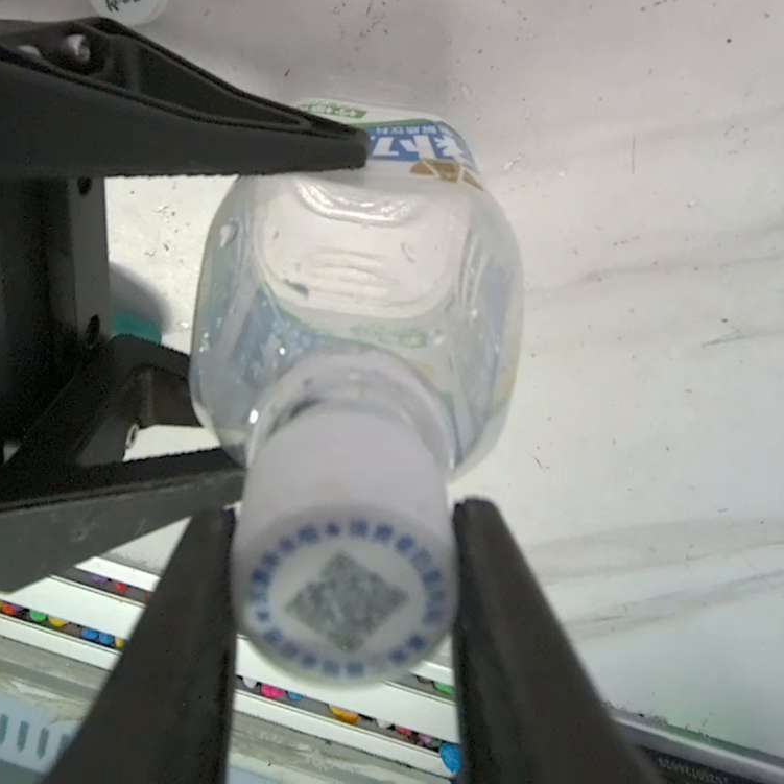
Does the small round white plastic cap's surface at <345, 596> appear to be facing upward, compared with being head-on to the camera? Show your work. Normal (right, down, forward): [0.05, 0.60, -0.80]
Result: No
